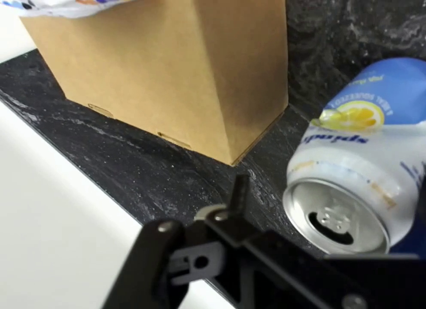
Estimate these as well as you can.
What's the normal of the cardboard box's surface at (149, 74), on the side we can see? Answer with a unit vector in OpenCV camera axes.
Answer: (-0.62, 0.62, -0.48)
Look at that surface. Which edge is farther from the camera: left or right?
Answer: Left
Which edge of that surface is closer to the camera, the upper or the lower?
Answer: Upper
